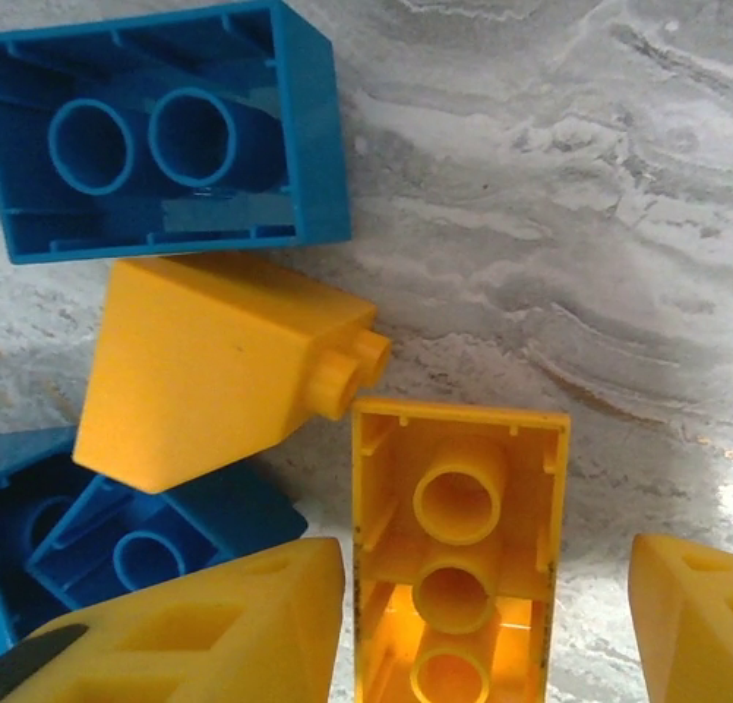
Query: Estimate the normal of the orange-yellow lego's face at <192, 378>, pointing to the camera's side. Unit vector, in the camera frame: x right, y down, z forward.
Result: (-0.29, 0.21, -0.93)
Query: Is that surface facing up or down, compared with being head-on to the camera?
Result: Down.
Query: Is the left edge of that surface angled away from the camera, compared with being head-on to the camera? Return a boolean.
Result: True
